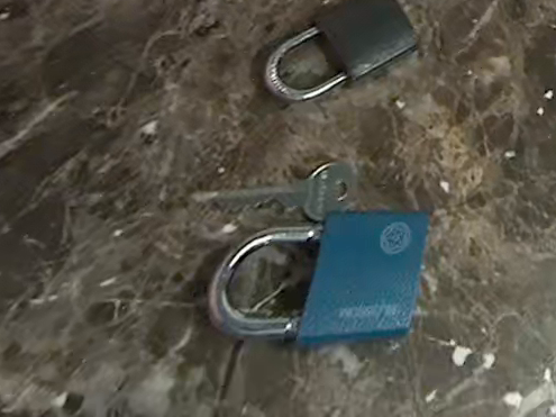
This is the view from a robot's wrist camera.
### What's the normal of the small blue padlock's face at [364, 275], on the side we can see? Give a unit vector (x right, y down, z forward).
x=0.08, y=-0.30, z=-0.95

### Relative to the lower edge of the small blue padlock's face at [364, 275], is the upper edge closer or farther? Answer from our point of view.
farther

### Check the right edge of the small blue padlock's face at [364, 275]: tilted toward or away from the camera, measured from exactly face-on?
away

